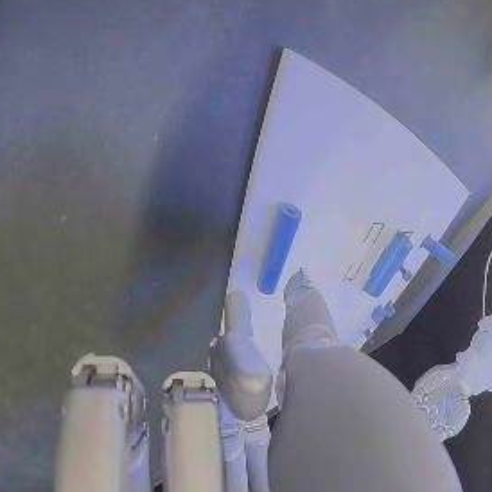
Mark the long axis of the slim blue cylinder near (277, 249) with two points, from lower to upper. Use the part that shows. (263, 293) and (292, 205)
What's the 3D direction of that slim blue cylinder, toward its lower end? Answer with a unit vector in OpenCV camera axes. x=-0.23, y=0.80, z=0.55
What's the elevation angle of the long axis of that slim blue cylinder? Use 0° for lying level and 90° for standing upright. 0 degrees.
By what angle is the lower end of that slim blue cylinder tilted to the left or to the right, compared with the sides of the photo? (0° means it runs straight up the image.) 18 degrees left.
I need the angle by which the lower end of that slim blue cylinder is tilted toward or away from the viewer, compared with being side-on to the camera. 32 degrees away.
